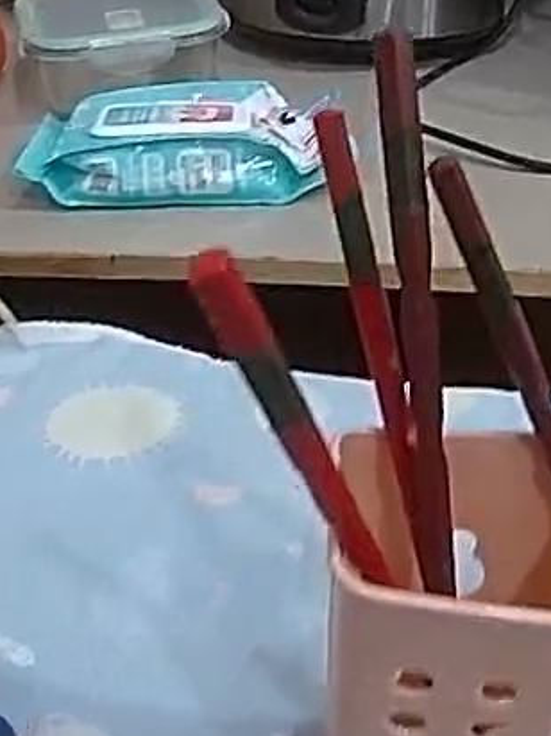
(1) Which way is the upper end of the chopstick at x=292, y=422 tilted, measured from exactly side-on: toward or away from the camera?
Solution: toward the camera
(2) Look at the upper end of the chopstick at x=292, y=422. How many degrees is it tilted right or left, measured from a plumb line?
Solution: left by 19 degrees
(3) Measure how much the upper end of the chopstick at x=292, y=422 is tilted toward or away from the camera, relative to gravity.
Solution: toward the camera by 12 degrees
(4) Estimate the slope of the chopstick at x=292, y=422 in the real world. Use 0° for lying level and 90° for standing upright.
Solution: 68 degrees
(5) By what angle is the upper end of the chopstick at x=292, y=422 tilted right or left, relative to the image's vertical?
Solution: left by 28 degrees
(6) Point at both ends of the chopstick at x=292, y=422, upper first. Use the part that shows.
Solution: x=201, y=252 and x=384, y=591
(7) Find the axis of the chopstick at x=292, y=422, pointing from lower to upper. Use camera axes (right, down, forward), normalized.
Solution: x=-0.33, y=-0.64, z=-0.69
